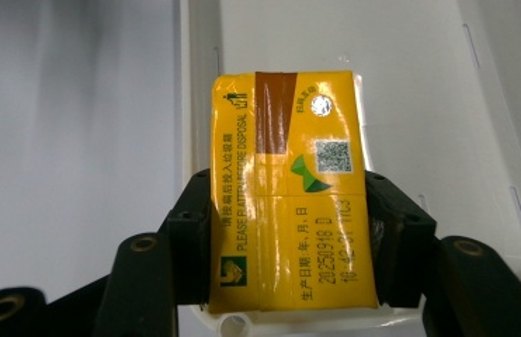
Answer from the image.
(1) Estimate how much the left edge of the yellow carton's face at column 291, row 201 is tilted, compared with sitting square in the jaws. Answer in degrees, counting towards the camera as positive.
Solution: -4
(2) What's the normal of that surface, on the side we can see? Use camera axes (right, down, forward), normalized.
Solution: x=-0.04, y=-0.18, z=-0.98
